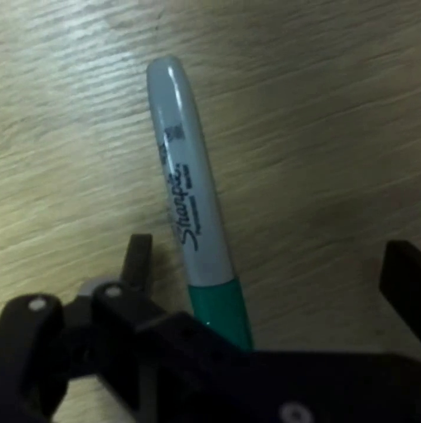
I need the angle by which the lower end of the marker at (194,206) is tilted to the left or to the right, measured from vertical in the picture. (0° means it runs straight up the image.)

13° right

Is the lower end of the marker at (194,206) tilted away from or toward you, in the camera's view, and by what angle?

6° away

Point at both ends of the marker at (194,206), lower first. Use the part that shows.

(227,354) and (161,57)

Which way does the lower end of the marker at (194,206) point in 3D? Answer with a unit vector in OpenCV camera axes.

(0.21, 0.97, 0.11)

